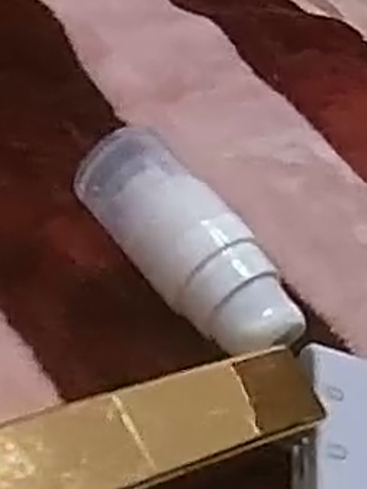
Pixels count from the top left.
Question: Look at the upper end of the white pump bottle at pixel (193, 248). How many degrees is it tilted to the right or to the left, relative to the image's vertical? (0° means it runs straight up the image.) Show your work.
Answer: Ends: upper (102, 140); lower (280, 358)
Result: left by 39°

